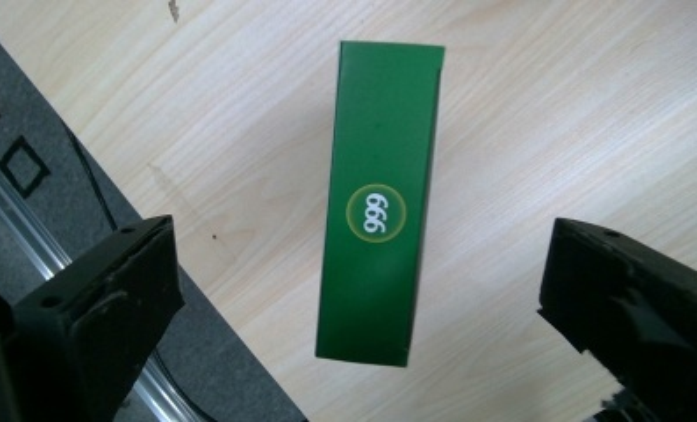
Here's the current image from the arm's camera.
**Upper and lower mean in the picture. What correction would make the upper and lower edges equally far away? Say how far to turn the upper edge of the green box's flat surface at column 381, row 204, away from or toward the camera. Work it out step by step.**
Normal (right, down, forward): x=-0.06, y=0.16, z=-0.99
Result: Turn it 8° away from the camera.

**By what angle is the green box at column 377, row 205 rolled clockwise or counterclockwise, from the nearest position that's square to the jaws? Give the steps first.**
Ends: upper column 394, row 43; lower column 360, row 362
Axis, lower to upper (right, down, forward): x=0.09, y=-0.98, z=-0.16
Fingers: x=-0.06, y=-0.30, z=0.95
Result: 5° clockwise.

